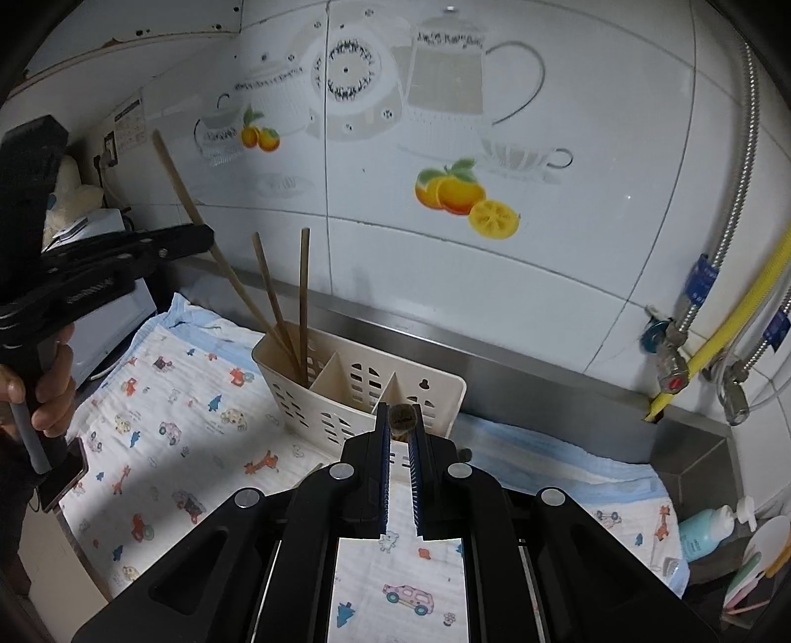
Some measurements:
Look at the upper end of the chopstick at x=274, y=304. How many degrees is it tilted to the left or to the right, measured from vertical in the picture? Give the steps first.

Ends: upper x=253, y=232; lower x=299, y=374
Result: 18° left

